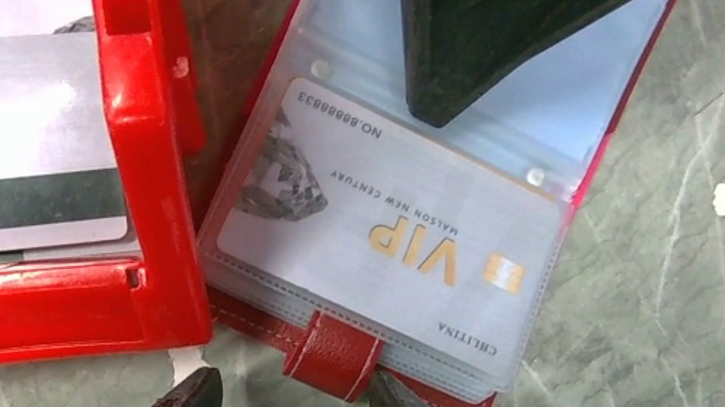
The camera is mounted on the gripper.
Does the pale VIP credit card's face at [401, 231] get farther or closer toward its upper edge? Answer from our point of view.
farther
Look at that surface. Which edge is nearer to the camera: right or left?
left
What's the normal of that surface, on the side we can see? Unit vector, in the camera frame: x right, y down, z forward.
x=0.22, y=-0.30, z=-0.93
